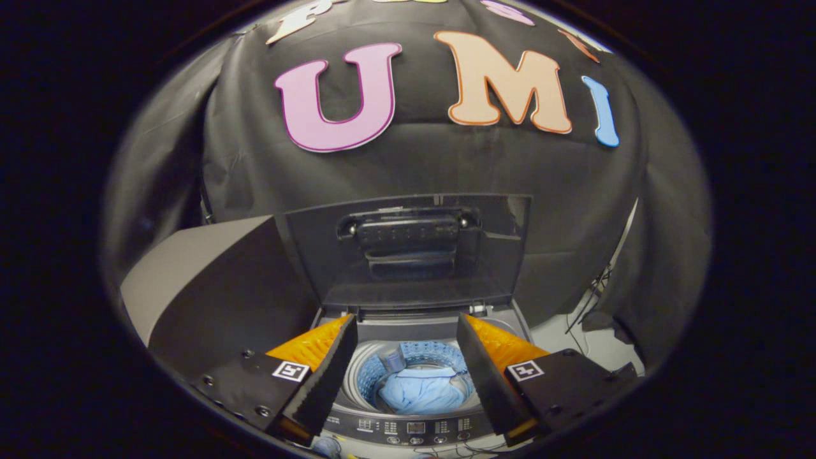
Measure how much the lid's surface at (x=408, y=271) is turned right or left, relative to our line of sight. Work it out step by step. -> Normal (right, down, forward): [-0.02, 0.40, -0.92]
Result: 1° left
